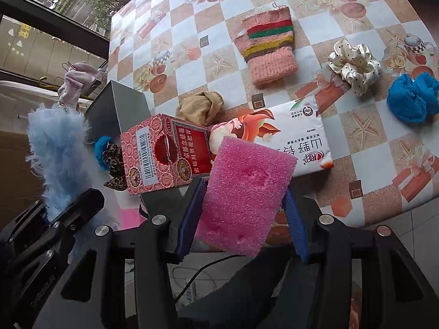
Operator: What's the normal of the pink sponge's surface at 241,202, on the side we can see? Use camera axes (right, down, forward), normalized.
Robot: (-0.23, 0.13, -0.96)
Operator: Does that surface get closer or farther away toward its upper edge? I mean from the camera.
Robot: Closer.
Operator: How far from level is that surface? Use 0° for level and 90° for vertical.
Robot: 13°.
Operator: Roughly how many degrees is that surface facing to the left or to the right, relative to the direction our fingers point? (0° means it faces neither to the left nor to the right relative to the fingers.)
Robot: To the left by 7°.
